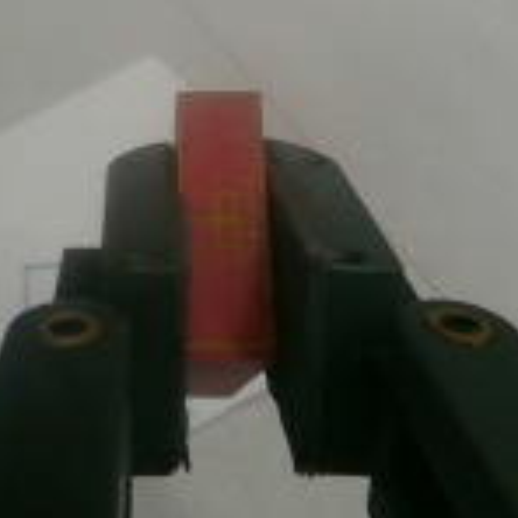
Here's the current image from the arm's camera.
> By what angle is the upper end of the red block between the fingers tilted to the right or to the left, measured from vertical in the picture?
To the left by 4°
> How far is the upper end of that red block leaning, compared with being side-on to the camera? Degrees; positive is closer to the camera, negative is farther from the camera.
-25
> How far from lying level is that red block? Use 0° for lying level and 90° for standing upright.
3°
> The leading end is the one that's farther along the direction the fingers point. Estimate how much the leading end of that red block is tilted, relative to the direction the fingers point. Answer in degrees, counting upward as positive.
43
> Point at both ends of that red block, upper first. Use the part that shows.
(216, 89) and (238, 366)
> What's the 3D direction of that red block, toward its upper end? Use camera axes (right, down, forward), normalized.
x=-0.08, y=-0.92, z=0.37
